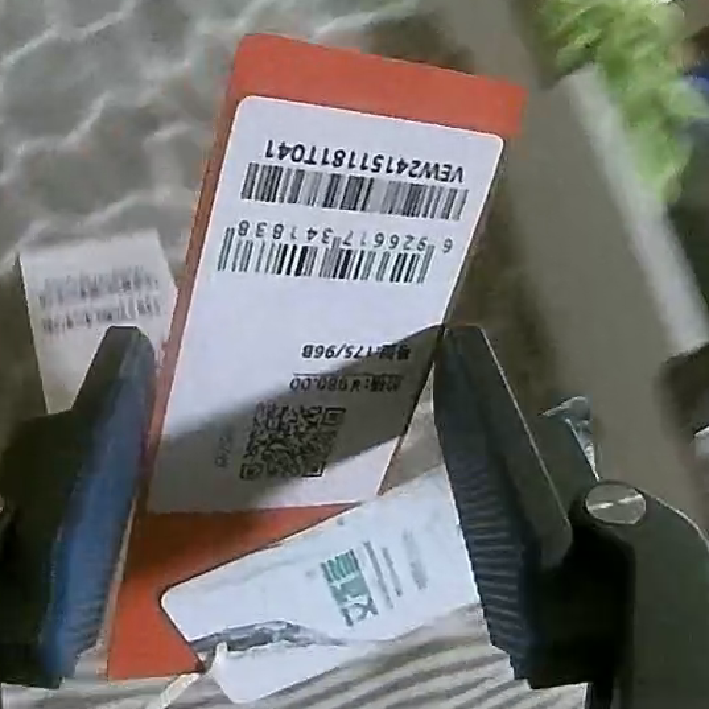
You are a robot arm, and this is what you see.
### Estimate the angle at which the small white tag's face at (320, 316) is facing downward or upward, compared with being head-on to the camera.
down by 20°

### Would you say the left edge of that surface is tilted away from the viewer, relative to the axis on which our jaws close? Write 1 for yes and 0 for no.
0

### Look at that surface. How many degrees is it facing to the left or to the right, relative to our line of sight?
right by 16°

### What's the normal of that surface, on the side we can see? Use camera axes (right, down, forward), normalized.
[0.30, 0.37, -0.88]

